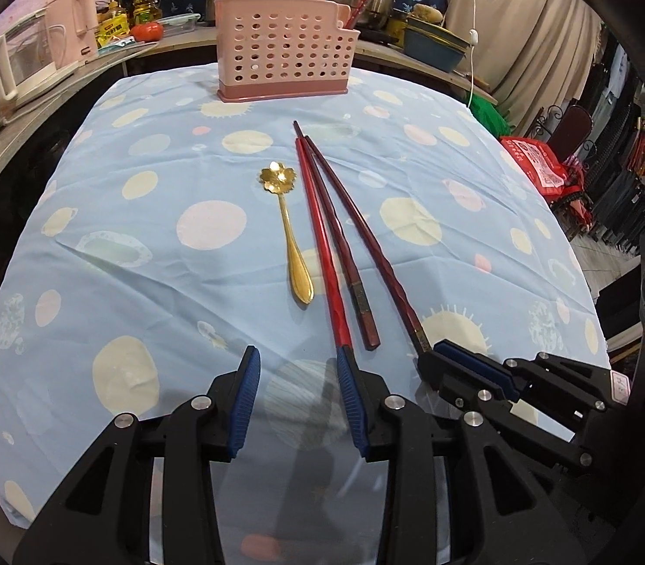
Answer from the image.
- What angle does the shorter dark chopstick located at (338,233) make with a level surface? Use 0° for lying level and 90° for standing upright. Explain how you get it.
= Ends: lower (374,349); upper (294,121)
Axis, upper to lower (right, down, forward): (0.23, 0.87, -0.44)
Up: (0.18, -0.47, -0.86)
Result: 0 degrees
